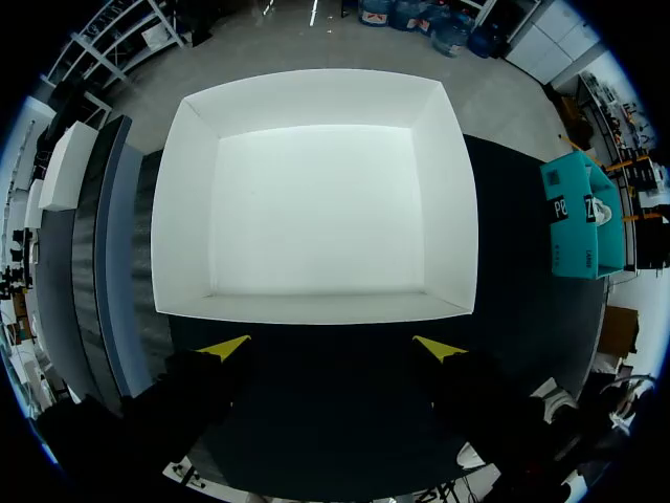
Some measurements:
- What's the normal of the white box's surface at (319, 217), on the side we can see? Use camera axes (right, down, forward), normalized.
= (0.02, -0.02, -1.00)
